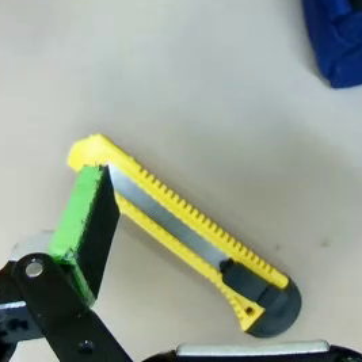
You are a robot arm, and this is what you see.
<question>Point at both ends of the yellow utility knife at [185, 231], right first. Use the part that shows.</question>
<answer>[294, 320] and [83, 136]</answer>
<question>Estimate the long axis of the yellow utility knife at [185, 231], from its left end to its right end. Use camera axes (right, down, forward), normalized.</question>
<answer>x=0.73, y=0.67, z=0.11</answer>
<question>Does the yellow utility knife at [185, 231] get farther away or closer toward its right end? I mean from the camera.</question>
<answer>farther away</answer>
